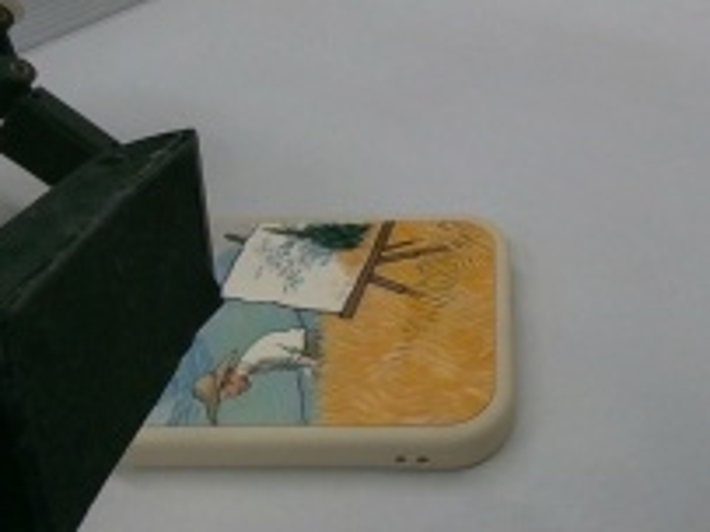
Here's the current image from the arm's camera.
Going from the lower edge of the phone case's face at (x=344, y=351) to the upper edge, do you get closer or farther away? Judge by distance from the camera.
farther away

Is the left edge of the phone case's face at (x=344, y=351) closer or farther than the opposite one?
farther

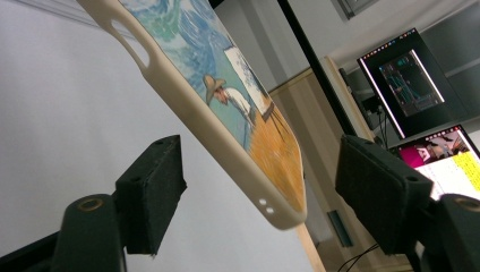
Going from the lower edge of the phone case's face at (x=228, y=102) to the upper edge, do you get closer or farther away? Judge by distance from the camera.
farther away

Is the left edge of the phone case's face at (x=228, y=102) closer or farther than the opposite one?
closer

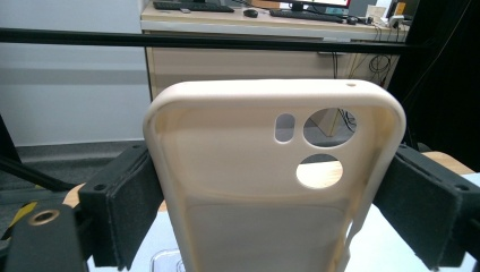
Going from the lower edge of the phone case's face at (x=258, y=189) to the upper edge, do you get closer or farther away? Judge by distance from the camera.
closer

